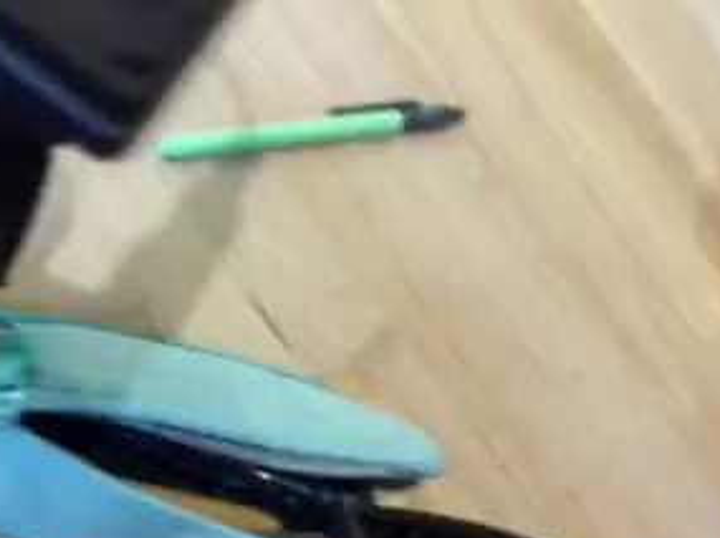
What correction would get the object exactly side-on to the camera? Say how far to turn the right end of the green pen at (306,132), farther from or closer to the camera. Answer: turn it closer to the camera by 24 degrees
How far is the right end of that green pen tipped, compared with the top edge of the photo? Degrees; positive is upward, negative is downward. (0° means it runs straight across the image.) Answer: 8
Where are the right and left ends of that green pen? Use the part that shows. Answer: (463,109) and (160,153)
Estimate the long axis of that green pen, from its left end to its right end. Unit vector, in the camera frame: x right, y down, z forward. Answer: [0.89, -0.14, 0.43]
